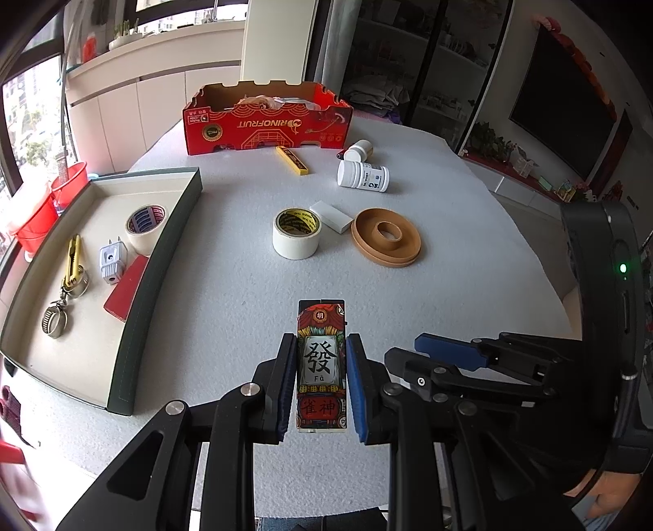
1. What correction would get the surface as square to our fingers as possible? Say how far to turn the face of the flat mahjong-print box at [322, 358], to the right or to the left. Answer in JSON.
{"turn": "right", "degrees": 4}
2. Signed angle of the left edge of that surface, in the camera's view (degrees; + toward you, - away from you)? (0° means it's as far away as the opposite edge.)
-1
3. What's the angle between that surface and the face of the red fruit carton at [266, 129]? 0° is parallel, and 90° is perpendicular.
88°
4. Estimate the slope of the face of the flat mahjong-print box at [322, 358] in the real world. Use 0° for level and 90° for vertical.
13°
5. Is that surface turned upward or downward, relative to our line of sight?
Up
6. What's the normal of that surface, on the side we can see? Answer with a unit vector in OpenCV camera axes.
x=-0.01, y=-0.54, z=-0.84
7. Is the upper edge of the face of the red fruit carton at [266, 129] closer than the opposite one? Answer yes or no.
Yes
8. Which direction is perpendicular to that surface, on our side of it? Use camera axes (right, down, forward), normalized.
x=0.26, y=0.79, z=-0.56
